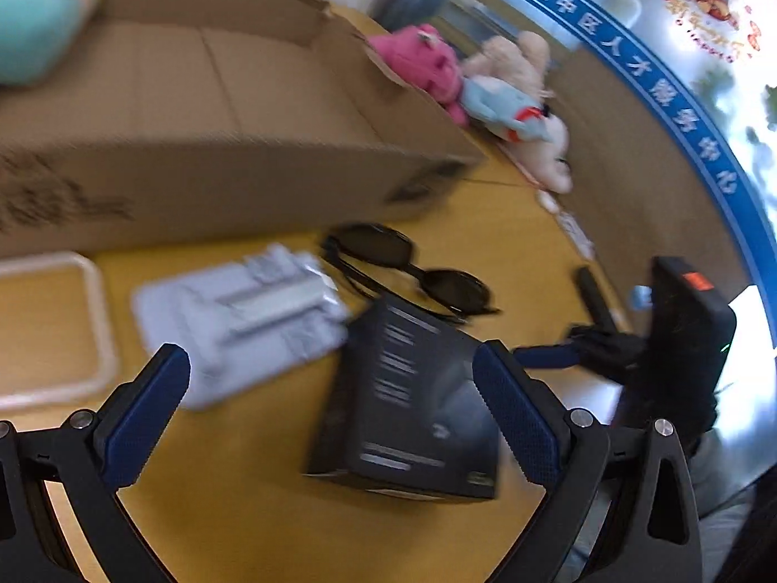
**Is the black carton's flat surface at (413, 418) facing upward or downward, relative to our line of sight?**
Up

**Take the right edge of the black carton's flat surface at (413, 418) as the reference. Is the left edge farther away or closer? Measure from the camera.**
Closer

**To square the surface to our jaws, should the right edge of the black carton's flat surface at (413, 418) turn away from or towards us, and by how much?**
Turn it towards us by 25°

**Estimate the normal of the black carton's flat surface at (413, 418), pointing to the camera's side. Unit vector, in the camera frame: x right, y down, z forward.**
[0.55, -0.48, -0.68]

